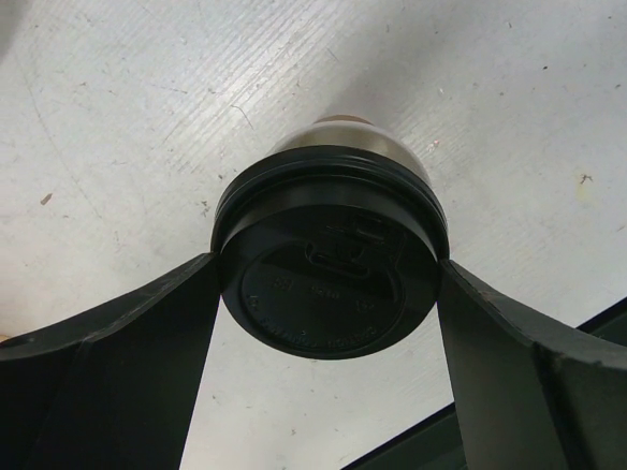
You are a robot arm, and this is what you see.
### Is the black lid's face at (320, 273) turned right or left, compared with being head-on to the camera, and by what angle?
left by 5°

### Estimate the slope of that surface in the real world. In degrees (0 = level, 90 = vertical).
10°

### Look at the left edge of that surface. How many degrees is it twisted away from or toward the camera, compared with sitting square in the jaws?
away by 1°

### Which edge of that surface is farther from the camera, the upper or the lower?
lower

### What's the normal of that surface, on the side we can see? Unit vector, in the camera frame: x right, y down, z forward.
(-0.09, 0.58, -0.81)

